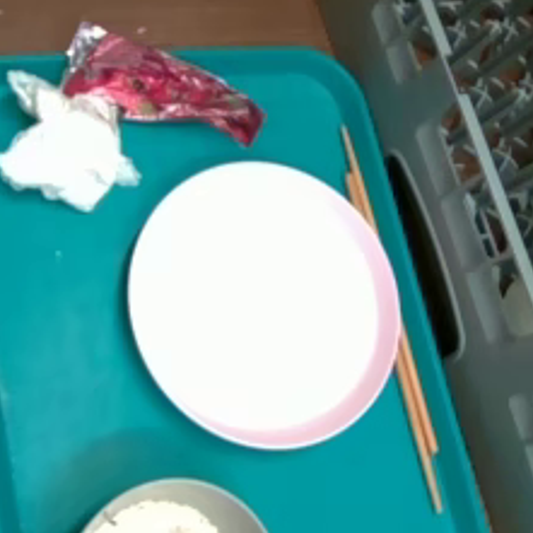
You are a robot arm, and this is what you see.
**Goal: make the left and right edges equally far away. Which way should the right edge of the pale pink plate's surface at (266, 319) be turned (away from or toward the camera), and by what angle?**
turn it toward the camera by 22 deg

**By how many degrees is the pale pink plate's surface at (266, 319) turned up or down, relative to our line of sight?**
up by 12 deg

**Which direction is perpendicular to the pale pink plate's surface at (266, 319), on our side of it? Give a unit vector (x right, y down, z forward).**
[0.37, -0.26, -0.89]

